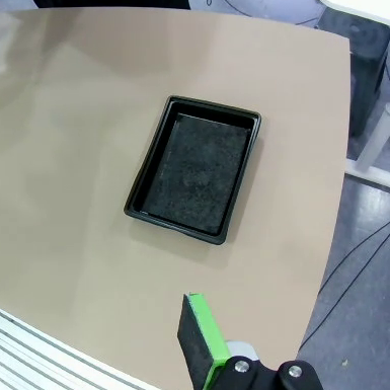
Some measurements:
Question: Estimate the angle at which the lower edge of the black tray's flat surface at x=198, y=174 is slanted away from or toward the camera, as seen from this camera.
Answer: Toward by 23°

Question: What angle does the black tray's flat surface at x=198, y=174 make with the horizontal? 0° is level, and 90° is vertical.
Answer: 0°

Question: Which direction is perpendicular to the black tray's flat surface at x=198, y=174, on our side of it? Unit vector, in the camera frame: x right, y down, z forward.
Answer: (-0.10, -0.33, -0.94)

